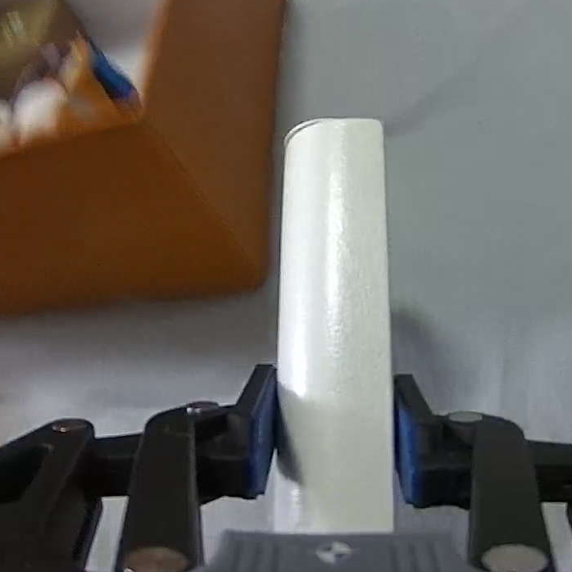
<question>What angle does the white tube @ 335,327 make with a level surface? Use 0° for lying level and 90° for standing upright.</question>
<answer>5 deg</answer>
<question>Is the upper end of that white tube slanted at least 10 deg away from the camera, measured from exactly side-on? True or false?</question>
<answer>true</answer>
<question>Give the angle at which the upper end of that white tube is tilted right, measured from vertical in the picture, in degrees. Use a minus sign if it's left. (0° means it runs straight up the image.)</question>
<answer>1</answer>
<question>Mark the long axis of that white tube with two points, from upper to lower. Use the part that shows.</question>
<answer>338,119 and 332,533</answer>
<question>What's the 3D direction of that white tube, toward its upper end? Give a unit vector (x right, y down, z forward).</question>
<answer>x=0.04, y=-0.94, z=0.34</answer>
